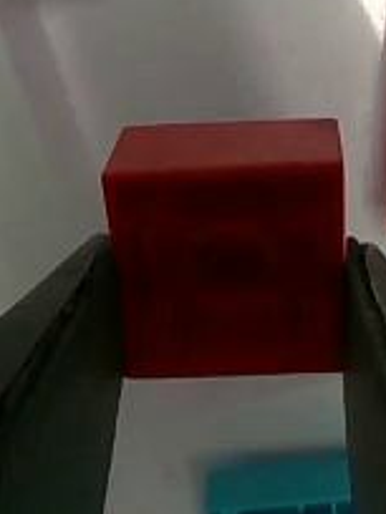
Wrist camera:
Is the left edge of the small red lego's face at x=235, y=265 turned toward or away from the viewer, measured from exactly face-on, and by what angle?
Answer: away by 1 deg
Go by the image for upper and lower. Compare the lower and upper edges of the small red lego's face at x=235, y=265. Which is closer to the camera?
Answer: upper
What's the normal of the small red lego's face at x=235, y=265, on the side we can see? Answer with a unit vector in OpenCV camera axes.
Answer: x=-0.06, y=0.42, z=-0.90
